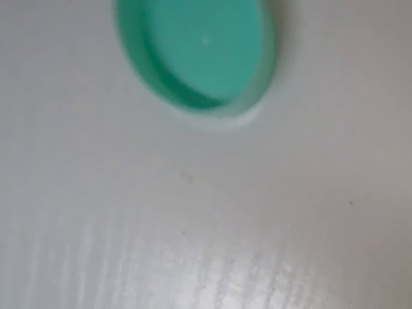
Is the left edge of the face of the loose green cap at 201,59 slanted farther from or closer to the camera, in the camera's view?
farther from the camera

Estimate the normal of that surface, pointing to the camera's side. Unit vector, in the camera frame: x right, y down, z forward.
[-0.40, -0.02, -0.92]

